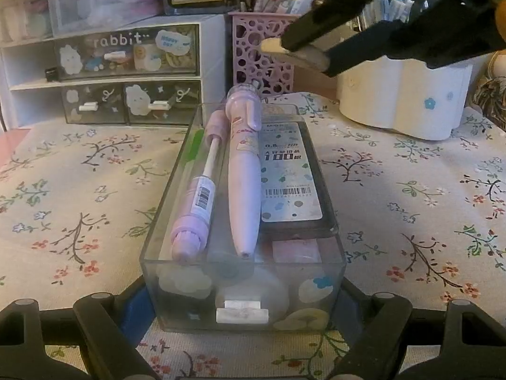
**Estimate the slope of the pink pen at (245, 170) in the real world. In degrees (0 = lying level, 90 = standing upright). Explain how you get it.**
Ends: lower (244, 258); upper (246, 83)
Axis, upper to lower (right, down, forward): (0.01, 0.69, -0.73)
Up: (0.02, -0.83, -0.55)
Result: 10 degrees

